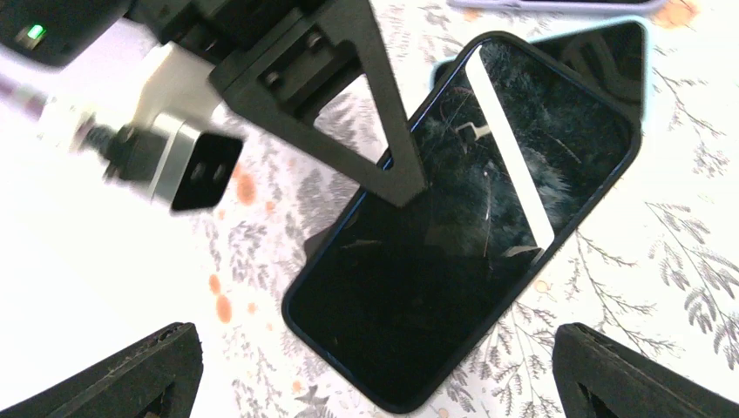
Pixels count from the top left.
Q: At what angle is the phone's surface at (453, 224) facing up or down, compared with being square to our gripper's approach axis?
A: 23° up.
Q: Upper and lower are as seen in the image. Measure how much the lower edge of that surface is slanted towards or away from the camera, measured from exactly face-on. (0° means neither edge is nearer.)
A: 5° away from the camera.
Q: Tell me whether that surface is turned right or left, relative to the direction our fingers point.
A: Left.
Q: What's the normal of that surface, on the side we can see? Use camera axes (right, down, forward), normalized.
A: [-0.21, 0.05, -0.98]
